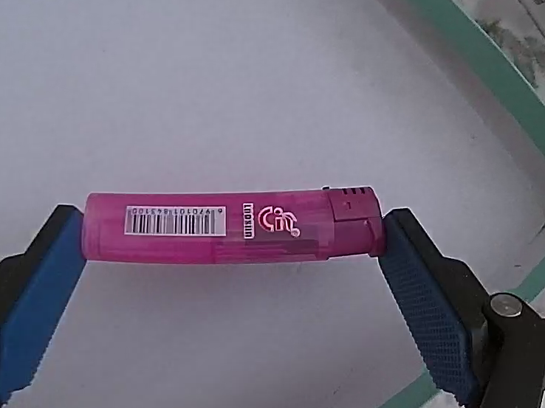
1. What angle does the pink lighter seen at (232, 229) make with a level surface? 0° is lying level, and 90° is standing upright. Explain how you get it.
Ends: right (384, 219); left (80, 227)
Axis, left to right (right, down, forward): [1.00, -0.04, 0.09]
Up: [-0.01, -0.10, -0.99]
Result: 5°.
